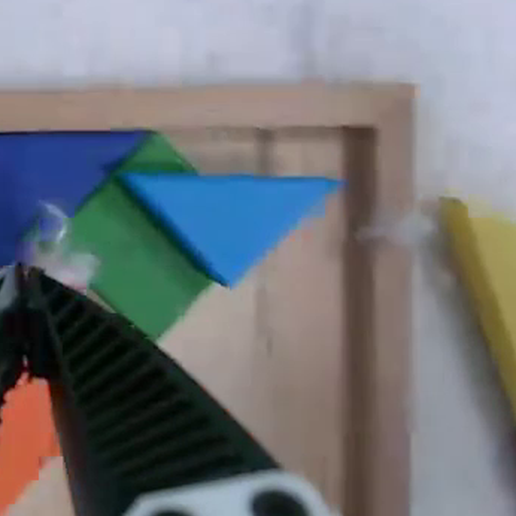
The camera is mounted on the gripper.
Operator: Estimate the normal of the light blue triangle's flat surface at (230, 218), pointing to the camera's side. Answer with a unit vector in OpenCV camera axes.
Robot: (0.49, 0.02, -0.87)
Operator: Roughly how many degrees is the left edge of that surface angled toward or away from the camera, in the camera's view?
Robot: 27 degrees toward
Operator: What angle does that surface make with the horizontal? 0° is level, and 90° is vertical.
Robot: 12 degrees
